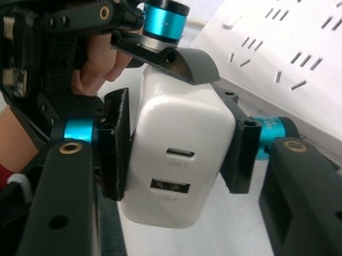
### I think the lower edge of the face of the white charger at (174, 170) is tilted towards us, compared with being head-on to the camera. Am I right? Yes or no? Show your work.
Normal (right, down, forward): [0.03, 0.38, -0.93]
Result: No.

